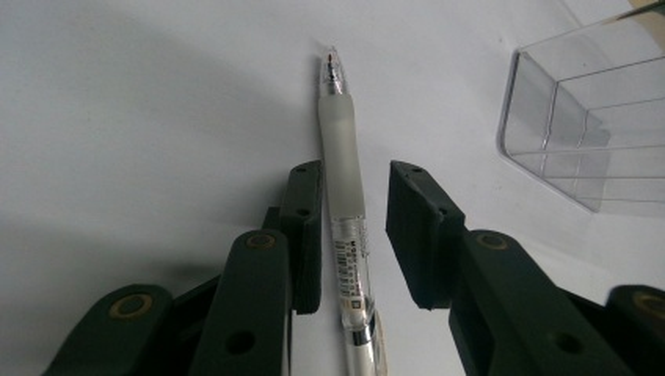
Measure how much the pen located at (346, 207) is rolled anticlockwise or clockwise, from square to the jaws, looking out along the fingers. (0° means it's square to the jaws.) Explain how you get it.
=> Ends: upper (329, 47); lower (364, 375)
Axis, lower to upper (right, down, forward): (-0.11, -0.99, -0.06)
Fingers: (0.00, -0.30, 0.95)
Result: 6° anticlockwise.
